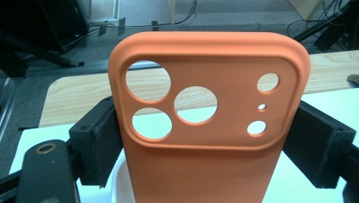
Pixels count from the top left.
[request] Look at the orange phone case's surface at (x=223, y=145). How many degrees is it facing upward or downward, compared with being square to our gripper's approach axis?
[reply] 9 degrees down
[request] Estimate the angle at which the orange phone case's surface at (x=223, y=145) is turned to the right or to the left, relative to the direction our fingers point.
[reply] 2 degrees left
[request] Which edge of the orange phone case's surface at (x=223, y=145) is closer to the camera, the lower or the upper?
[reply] Upper
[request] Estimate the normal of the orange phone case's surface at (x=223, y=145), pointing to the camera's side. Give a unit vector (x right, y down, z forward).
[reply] (-0.03, 0.44, -0.90)
